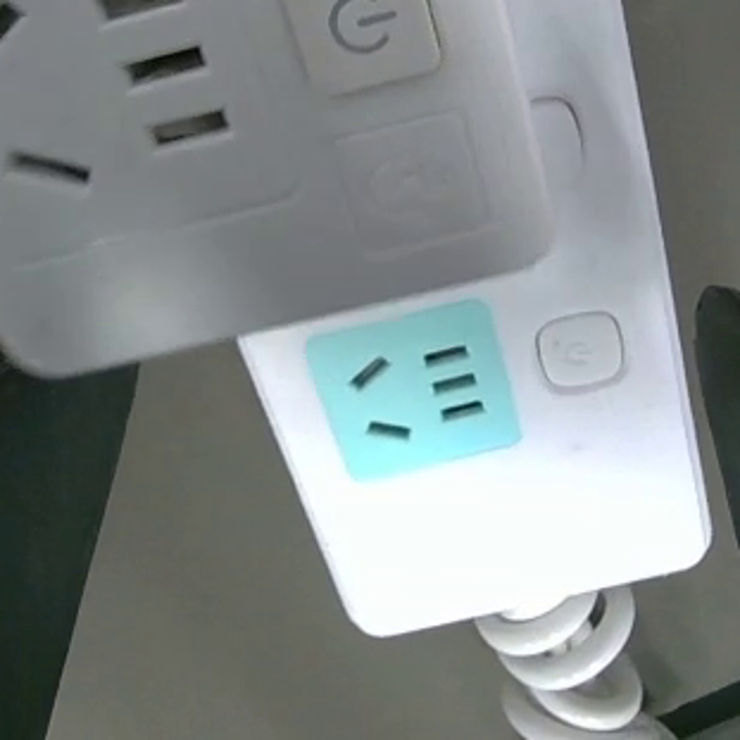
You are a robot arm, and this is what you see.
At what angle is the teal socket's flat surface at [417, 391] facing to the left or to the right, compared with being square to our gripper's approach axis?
3° to the right
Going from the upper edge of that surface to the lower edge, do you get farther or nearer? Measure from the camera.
Farther
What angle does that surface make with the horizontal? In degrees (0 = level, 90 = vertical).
1°
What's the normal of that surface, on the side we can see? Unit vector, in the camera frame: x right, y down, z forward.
[0.00, 0.59, -0.81]
